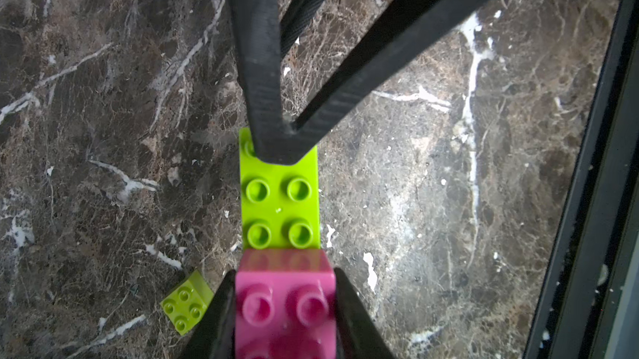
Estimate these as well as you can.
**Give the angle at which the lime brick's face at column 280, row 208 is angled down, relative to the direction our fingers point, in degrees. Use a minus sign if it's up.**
-32

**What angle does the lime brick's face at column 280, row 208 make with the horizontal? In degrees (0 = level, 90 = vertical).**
3°.

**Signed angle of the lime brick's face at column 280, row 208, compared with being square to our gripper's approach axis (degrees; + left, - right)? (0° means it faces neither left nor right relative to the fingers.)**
3

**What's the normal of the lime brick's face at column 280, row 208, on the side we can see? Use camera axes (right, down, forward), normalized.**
x=0.11, y=0.06, z=-0.99

